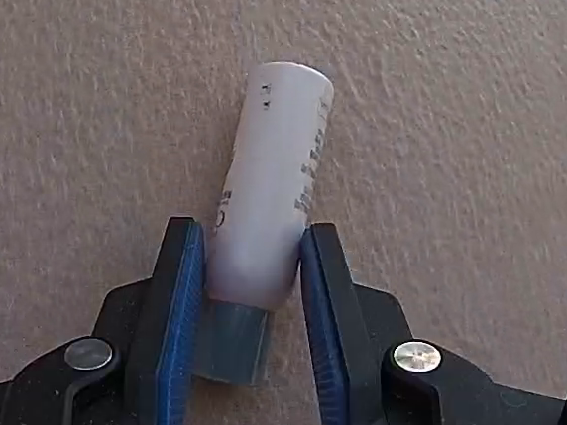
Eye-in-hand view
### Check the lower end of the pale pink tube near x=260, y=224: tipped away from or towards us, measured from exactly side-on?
Towards us.

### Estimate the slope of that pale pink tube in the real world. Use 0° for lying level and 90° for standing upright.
1 deg.

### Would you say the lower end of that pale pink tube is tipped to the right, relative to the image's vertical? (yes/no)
No.

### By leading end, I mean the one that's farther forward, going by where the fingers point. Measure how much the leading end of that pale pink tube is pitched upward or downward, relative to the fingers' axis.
Upward by 44 deg.

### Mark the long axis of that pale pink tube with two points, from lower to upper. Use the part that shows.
x=219, y=383 and x=299, y=64

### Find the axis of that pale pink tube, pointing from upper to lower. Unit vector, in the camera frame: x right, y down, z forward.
[-0.21, 0.92, -0.32]

